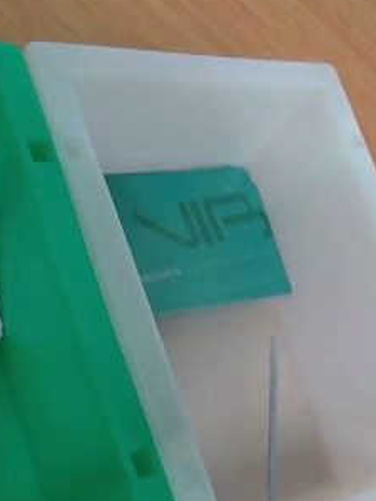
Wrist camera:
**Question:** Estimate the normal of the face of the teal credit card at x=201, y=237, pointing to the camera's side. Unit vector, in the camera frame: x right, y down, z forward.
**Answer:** [0.41, -0.43, -0.81]

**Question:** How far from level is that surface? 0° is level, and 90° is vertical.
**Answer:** 0°

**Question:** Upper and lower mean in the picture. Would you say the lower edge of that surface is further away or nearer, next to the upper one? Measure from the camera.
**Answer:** nearer

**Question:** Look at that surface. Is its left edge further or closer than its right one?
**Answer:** closer

